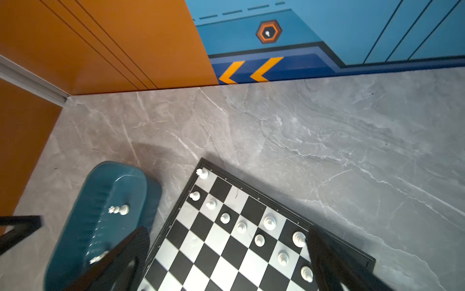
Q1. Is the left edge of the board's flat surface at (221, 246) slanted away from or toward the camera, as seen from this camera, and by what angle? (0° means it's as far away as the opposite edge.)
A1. away from the camera by 17 degrees

